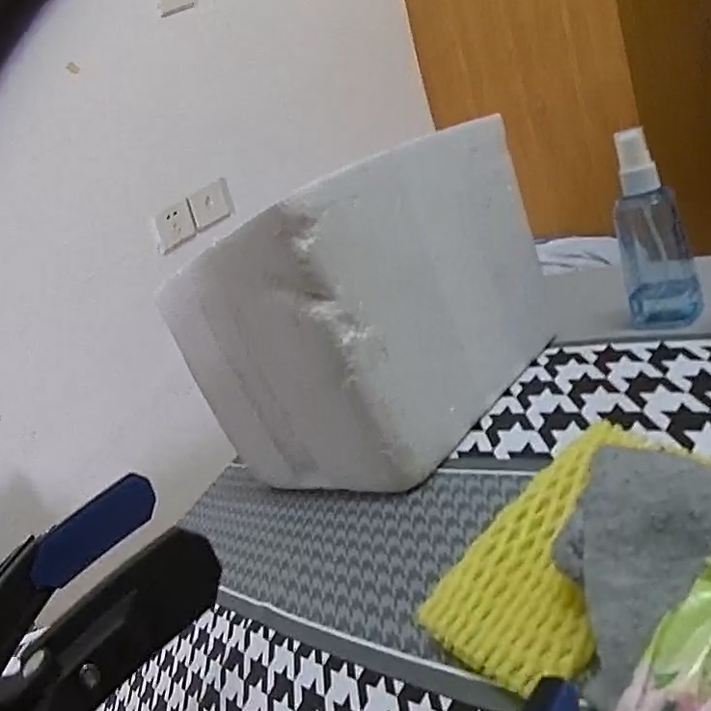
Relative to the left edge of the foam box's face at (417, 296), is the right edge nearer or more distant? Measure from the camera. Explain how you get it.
Normal (right, down, forward): [0.62, -0.09, -0.78]
Result: more distant

